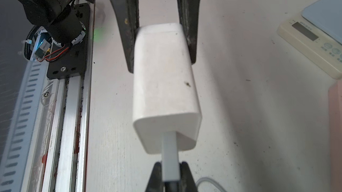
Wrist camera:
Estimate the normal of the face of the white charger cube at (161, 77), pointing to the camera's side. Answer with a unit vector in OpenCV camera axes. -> x=-0.01, y=-0.47, z=-0.88
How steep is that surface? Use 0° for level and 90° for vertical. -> 4 degrees
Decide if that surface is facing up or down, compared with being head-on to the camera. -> up
